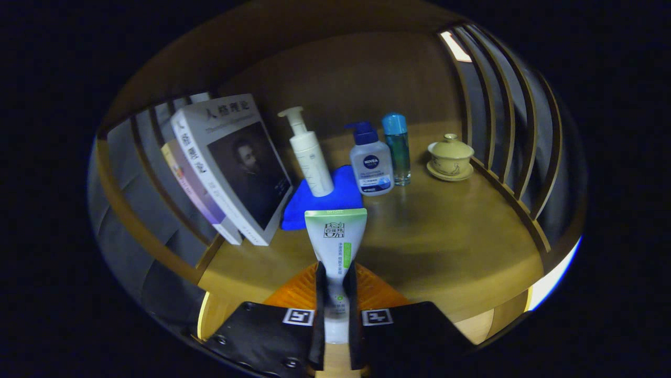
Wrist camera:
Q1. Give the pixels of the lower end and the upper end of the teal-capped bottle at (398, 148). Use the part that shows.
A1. (402, 185) and (391, 112)

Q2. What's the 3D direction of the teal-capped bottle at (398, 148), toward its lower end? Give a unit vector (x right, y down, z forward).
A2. x=0.29, y=0.79, z=0.55

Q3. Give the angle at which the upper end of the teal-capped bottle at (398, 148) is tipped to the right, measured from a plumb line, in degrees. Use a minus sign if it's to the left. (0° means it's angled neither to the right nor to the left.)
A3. 0

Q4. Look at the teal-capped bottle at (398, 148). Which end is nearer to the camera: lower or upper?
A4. Upper

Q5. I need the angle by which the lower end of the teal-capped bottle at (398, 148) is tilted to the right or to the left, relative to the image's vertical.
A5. 9° right

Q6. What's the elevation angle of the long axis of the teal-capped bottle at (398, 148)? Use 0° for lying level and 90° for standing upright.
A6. 90°

